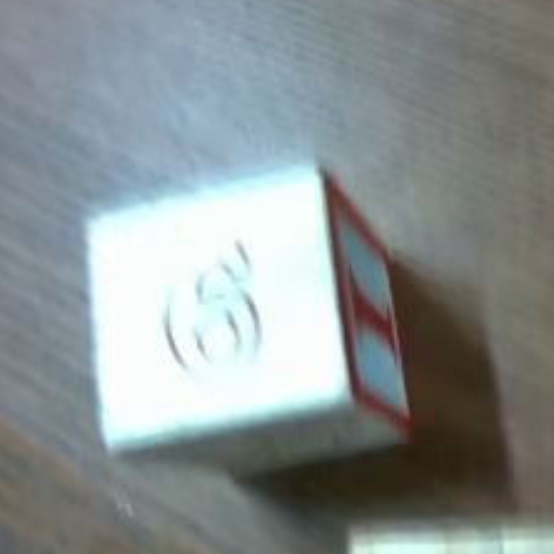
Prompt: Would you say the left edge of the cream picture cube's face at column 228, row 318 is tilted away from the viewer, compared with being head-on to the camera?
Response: yes

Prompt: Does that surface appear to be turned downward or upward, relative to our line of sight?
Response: upward

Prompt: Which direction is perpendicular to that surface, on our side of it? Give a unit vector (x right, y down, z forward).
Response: (-0.39, -0.31, -0.87)

